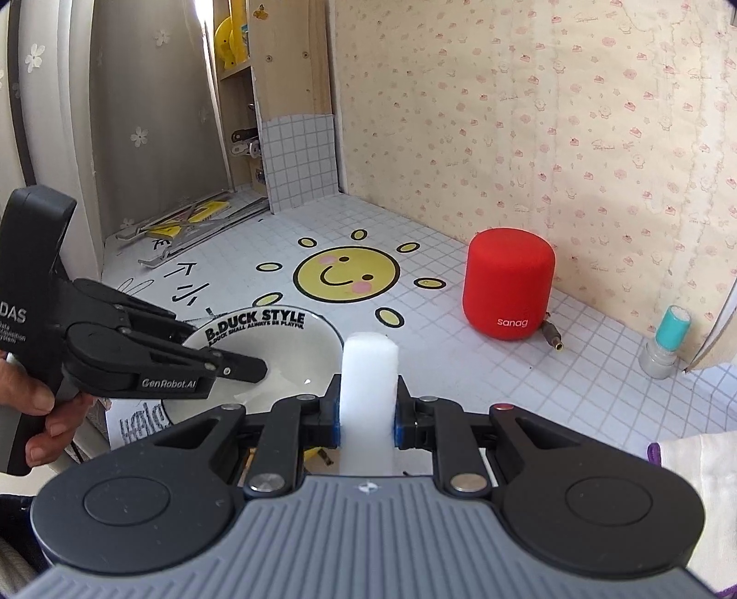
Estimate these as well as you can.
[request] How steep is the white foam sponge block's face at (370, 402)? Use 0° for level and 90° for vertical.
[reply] 43°
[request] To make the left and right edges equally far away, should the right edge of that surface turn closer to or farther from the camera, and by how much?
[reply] turn it closer to the camera by 3°
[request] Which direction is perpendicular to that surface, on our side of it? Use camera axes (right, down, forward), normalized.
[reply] x=0.05, y=-0.19, z=-0.98
